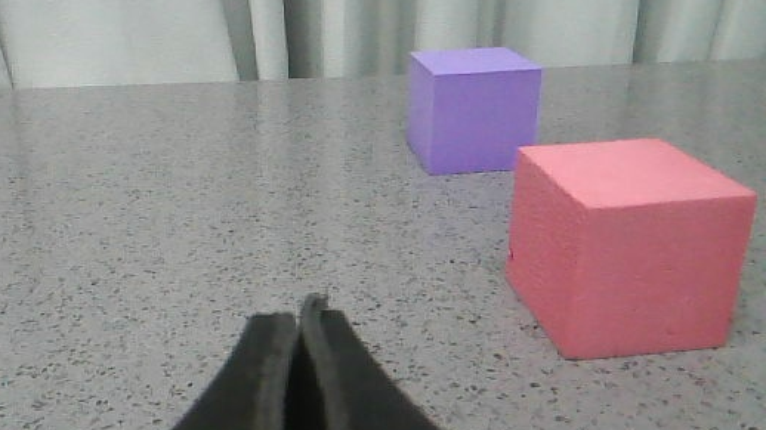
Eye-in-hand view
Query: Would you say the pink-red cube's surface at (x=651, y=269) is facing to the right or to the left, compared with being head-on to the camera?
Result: to the right
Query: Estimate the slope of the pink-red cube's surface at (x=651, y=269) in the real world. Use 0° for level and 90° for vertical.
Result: 89°
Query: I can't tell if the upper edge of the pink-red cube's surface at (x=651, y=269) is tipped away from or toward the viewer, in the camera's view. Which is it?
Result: toward the viewer
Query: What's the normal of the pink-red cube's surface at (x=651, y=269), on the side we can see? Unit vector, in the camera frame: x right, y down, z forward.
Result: x=0.21, y=0.40, z=-0.89
